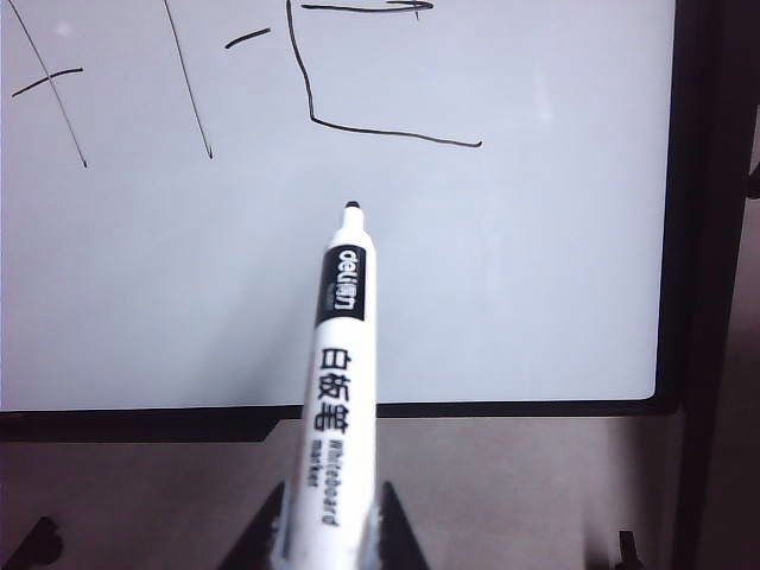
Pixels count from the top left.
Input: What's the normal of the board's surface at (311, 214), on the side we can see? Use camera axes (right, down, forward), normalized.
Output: (-0.18, 0.56, -0.81)
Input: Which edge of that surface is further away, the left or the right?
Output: Left
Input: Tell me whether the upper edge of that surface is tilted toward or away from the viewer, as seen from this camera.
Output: Toward
